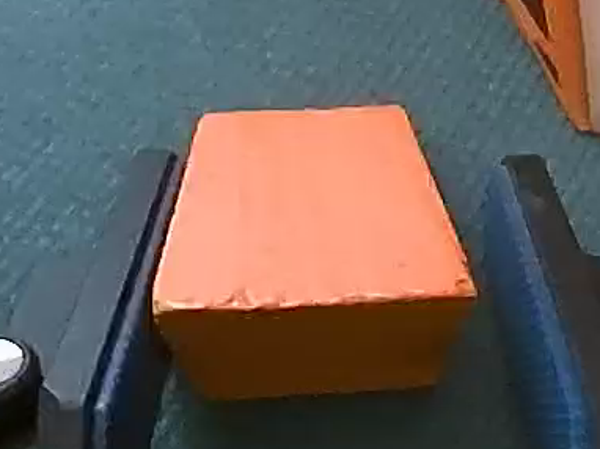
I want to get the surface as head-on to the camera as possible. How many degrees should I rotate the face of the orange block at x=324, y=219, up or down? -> turn it down by 56°
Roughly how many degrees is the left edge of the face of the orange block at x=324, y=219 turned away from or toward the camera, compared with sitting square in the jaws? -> away by 2°
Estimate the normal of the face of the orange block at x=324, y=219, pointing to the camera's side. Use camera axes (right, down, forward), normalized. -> (-0.04, -0.83, -0.56)
